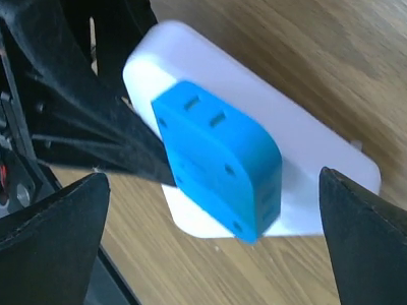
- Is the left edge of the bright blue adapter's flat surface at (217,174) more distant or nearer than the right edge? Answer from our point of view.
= More distant
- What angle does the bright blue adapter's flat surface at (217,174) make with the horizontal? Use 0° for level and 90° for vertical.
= 26°
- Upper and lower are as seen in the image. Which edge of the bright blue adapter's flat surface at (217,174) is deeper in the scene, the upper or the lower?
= The lower edge
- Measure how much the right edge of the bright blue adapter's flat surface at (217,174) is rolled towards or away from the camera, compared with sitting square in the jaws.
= 41° towards the camera
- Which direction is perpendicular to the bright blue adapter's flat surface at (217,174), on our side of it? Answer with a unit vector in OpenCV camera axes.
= [-0.68, 0.60, -0.42]
